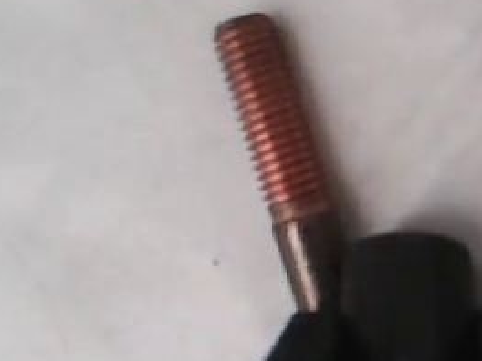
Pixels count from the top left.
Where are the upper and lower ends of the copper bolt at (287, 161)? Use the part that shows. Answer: (244, 16) and (330, 304)
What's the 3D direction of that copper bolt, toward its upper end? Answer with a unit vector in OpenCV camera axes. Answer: (-0.29, -0.95, -0.11)
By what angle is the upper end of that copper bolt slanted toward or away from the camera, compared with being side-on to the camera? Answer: Toward the camera by 6°.
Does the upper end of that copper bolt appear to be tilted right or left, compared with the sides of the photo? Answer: Left.
